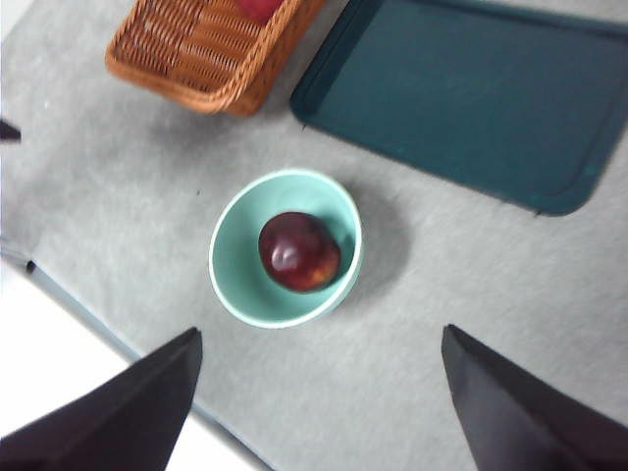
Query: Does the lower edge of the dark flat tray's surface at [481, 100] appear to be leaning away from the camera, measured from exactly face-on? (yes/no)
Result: No
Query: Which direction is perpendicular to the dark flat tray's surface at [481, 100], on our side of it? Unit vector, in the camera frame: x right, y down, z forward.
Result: [-0.36, -0.33, -0.87]
